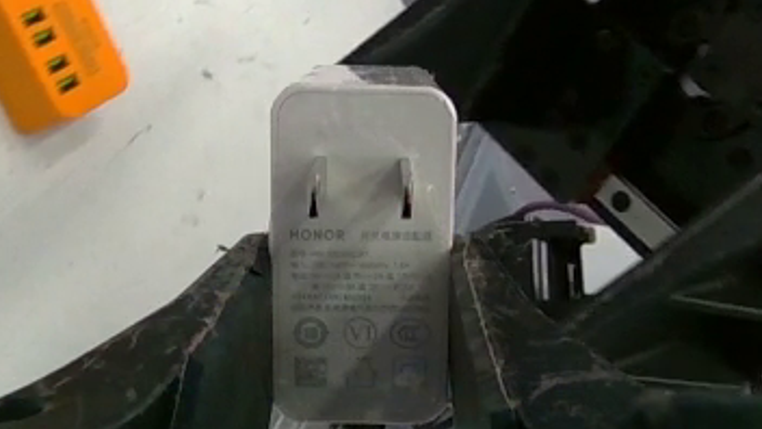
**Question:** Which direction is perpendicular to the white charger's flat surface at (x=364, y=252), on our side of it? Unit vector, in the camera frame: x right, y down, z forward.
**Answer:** x=0.03, y=0.13, z=-0.99

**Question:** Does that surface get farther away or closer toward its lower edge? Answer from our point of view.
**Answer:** farther away

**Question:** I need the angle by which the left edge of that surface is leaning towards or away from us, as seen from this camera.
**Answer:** 1° towards

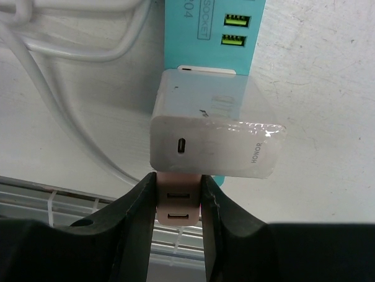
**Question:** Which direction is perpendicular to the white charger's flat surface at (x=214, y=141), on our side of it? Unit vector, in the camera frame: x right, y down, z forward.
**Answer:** x=0.00, y=0.54, z=-0.84

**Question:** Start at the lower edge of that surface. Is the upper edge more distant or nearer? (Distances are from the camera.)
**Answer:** nearer

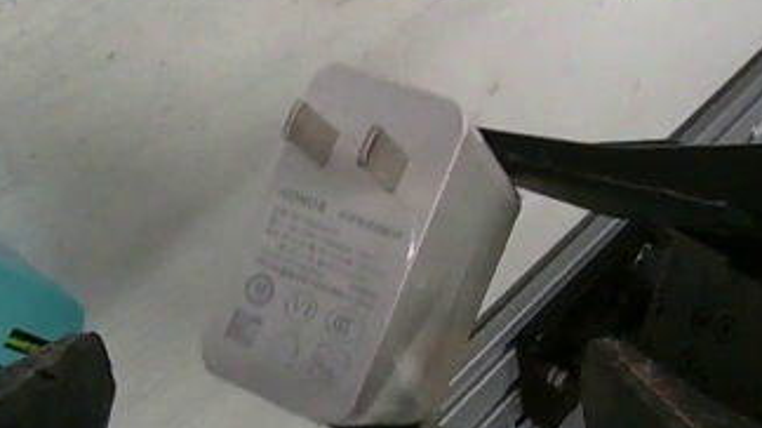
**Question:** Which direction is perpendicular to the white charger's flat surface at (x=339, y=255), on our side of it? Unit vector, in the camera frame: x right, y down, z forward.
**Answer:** x=-0.19, y=-0.27, z=-0.94

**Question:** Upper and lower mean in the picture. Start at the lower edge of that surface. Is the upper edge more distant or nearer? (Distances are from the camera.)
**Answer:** more distant

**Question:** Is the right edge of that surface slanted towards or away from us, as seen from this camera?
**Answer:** towards

